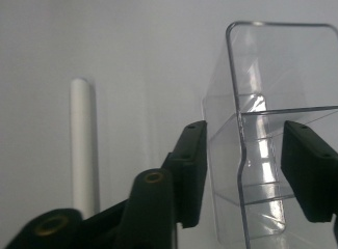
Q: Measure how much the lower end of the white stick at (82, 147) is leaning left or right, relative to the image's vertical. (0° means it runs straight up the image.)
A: 2° right
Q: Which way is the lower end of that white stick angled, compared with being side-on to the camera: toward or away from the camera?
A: toward
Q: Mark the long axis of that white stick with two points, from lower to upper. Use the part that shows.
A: (84, 218) and (80, 79)
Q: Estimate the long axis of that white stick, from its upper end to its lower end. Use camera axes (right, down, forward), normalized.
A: x=0.10, y=0.97, z=-0.21
